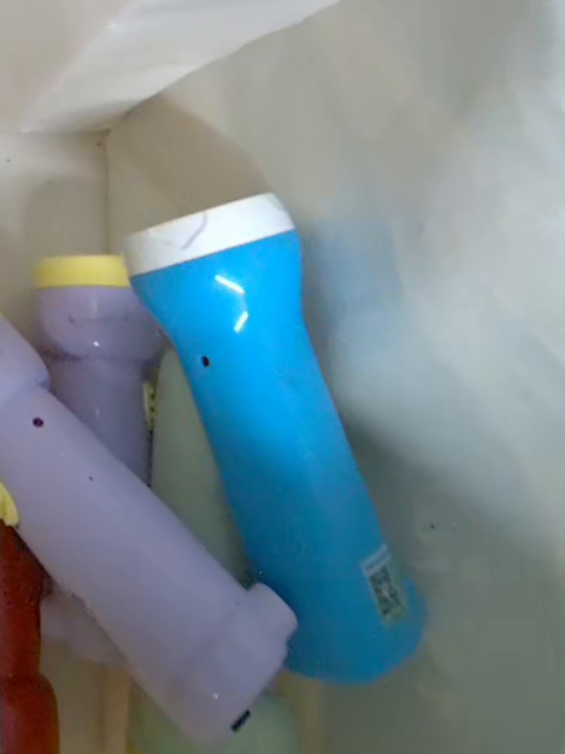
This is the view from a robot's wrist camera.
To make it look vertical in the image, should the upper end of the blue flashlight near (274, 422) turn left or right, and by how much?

turn it right by 21°

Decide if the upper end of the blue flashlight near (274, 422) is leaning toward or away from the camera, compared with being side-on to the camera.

toward

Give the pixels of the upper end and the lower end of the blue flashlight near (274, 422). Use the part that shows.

(195, 213) and (371, 680)

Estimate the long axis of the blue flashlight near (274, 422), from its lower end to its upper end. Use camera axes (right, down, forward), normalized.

[-0.27, -0.89, -0.35]

